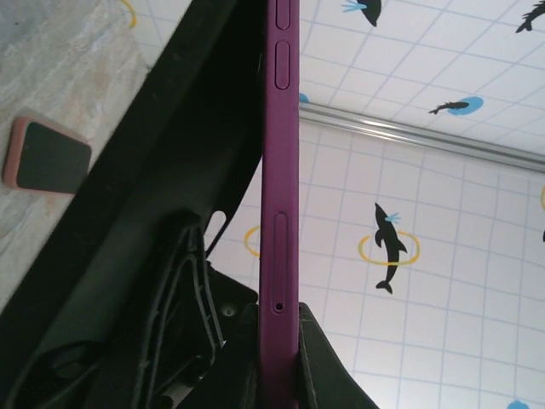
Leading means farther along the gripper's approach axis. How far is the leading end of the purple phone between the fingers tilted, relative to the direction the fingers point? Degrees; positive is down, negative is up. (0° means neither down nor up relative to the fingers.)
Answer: -54
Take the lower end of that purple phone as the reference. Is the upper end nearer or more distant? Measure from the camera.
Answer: More distant
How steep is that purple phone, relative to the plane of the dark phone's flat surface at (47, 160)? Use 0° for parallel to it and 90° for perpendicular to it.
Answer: 9°
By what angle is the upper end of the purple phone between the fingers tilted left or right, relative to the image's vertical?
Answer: Right by 1°
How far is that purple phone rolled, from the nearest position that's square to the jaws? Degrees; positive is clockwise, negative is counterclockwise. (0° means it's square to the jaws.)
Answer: 2
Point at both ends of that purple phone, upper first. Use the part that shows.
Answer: (282, 0) and (278, 408)
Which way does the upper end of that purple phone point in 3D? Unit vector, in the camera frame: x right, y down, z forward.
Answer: (0.01, -0.99, 0.15)
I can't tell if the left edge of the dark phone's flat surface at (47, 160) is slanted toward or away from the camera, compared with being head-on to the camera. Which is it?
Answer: Toward the camera
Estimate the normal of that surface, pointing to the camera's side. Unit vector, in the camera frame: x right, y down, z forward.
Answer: (0.98, 0.18, 0.08)
